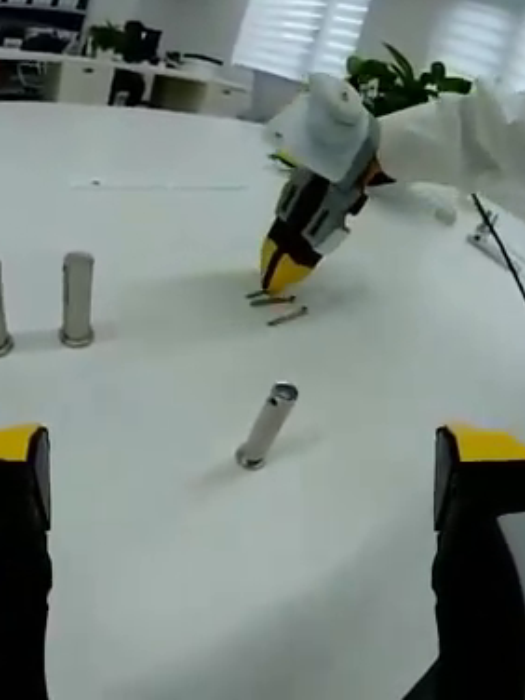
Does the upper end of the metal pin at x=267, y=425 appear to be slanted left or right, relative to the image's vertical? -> right
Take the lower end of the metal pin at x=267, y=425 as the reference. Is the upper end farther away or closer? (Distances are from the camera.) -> closer
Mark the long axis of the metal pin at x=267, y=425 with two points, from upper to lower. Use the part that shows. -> x=289, y=383 and x=245, y=467
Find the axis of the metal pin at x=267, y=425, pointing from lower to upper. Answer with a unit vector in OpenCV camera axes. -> (0.29, -0.73, -0.62)
